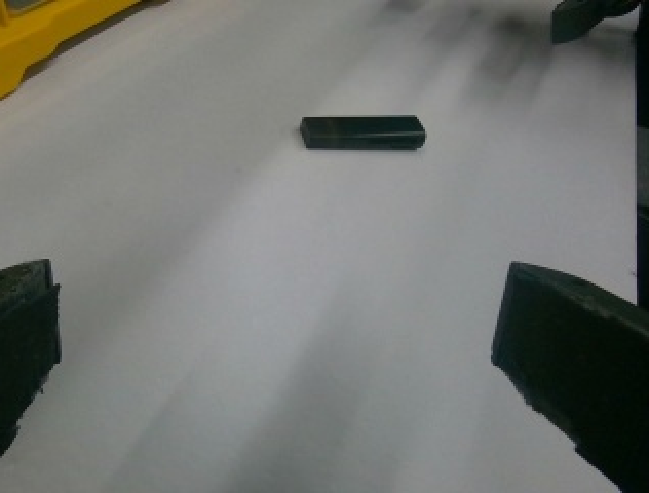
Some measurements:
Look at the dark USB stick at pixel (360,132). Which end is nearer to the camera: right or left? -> The left end.
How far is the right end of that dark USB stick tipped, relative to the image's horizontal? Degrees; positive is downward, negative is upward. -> 0
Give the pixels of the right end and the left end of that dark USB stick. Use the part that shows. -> (425,132) and (300,132)
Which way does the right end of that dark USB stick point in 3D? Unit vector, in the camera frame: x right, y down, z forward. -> [0.95, -0.03, 0.32]
